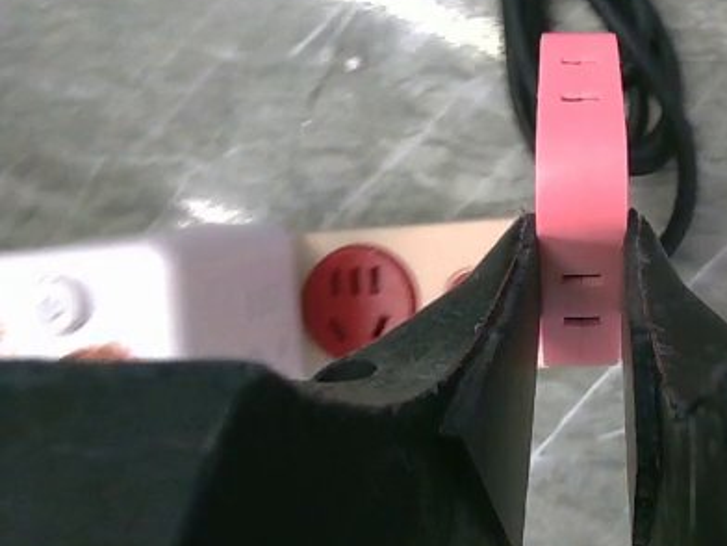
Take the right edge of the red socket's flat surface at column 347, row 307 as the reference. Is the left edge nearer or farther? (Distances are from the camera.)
farther
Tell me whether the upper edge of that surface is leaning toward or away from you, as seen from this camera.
toward me
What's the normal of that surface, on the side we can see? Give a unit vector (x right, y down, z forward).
x=-0.41, y=0.10, z=-0.91
